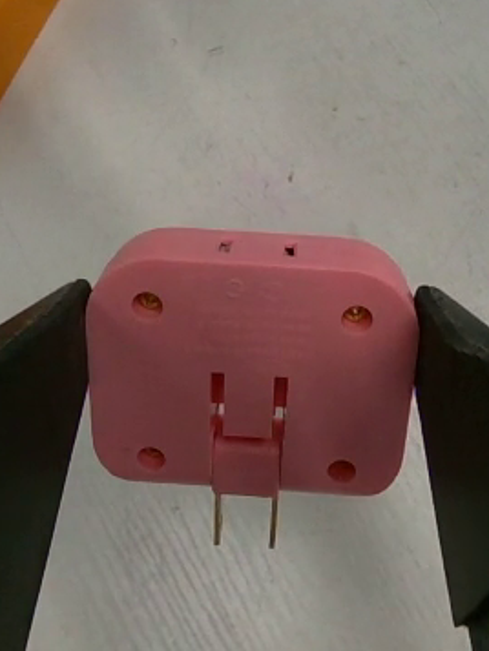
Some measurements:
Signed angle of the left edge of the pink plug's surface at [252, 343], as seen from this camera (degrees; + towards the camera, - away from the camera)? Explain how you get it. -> Normal (right, down, forward): x=-0.10, y=0.48, z=-0.87
Result: -6
